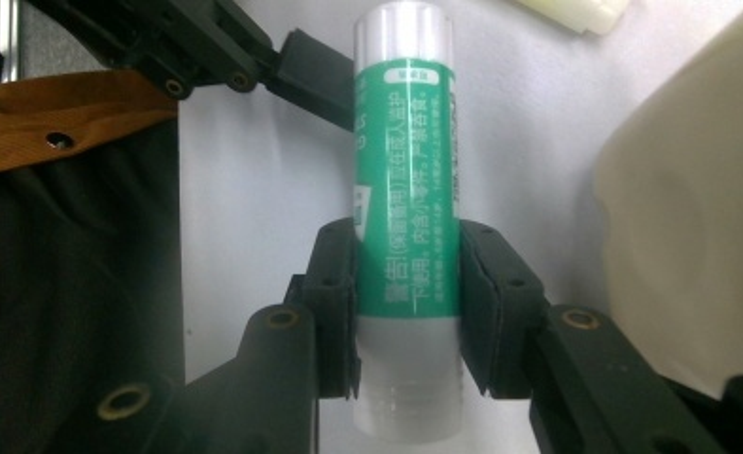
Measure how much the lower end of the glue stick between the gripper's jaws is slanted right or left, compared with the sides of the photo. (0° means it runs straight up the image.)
0 degrees.

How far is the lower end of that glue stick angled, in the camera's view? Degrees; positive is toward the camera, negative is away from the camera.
-2

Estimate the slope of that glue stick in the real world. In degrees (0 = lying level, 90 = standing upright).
12 degrees.

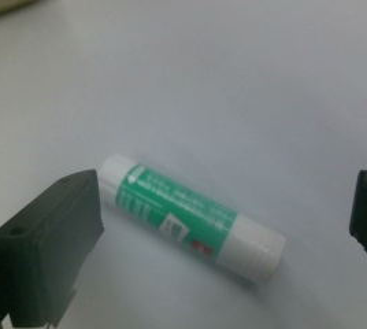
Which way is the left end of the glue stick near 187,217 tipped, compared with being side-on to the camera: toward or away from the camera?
Away from the camera.

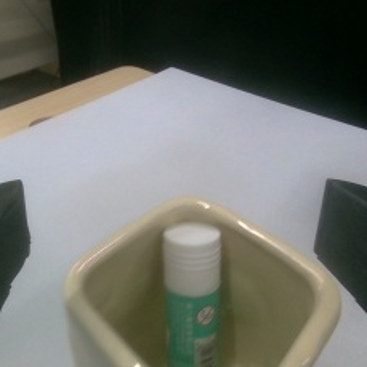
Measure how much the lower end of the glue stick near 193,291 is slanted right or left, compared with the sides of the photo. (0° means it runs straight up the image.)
Right by 1 degree.

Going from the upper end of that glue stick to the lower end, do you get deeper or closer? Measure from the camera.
Deeper.

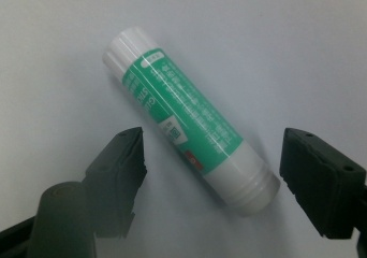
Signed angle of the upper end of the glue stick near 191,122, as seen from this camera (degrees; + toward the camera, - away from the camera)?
-3

